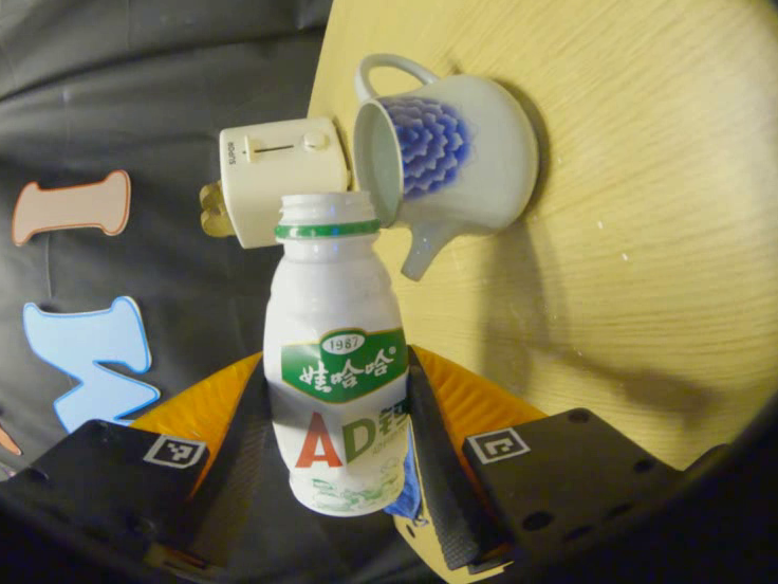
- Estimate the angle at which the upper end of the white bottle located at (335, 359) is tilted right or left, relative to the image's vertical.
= 5 deg left
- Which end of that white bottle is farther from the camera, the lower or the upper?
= The lower end
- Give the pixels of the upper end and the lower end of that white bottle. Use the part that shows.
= (321, 193) and (351, 515)
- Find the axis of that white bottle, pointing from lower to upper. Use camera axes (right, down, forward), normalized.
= [-0.07, -0.99, -0.14]
